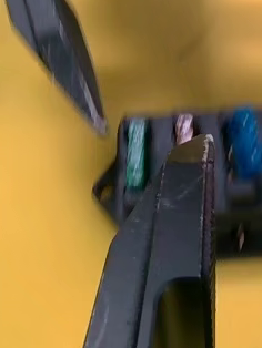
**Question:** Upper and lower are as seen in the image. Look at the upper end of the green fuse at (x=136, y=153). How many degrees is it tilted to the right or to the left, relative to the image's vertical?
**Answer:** right by 1°

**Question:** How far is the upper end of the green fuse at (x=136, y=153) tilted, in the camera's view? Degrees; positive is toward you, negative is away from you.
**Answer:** -24

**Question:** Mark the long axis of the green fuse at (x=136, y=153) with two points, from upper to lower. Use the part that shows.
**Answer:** (x=137, y=118) and (x=135, y=189)

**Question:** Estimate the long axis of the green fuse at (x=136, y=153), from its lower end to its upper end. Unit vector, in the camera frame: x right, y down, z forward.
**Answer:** [0.01, -0.93, 0.36]

